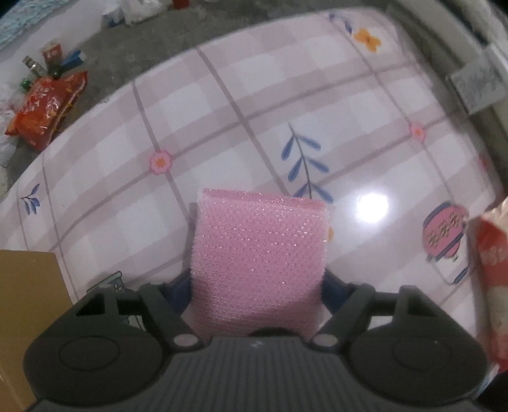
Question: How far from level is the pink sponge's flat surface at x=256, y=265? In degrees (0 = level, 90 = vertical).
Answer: 4 deg

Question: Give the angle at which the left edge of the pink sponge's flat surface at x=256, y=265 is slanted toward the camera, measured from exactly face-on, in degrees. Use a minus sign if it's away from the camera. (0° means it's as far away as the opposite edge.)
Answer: -6

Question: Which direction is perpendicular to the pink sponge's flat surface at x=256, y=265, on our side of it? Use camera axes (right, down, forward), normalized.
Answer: x=-0.11, y=-0.16, z=-0.98

